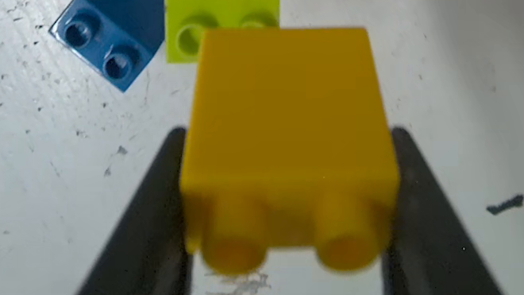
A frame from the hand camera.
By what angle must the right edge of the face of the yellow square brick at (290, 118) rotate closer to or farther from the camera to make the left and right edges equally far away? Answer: Turn it 3 degrees closer to the camera
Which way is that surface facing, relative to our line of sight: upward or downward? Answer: Upward
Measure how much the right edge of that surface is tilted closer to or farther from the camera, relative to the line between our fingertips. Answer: 1 degree farther from the camera
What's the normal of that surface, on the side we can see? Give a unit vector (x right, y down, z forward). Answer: x=0.01, y=-0.69, z=-0.72
